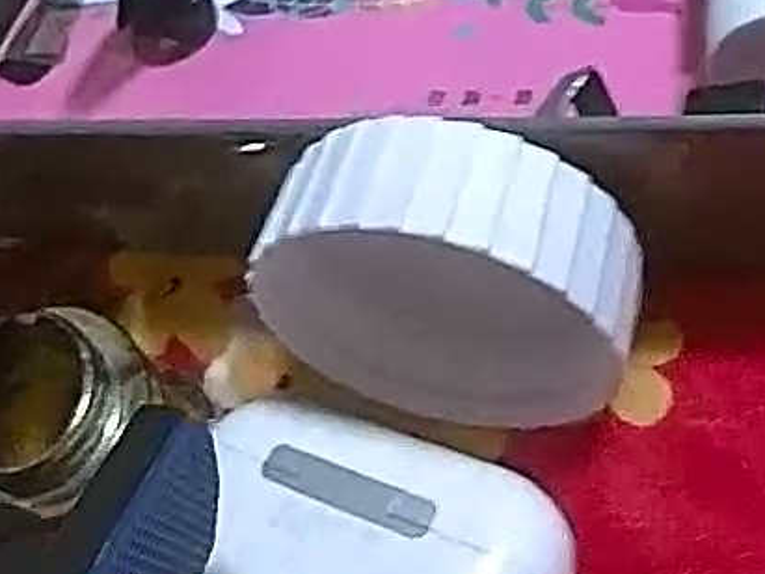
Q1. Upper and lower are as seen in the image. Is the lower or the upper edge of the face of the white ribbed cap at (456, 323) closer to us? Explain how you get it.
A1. Normal (right, down, forward): x=-0.30, y=0.81, z=-0.50
Result: Upper.

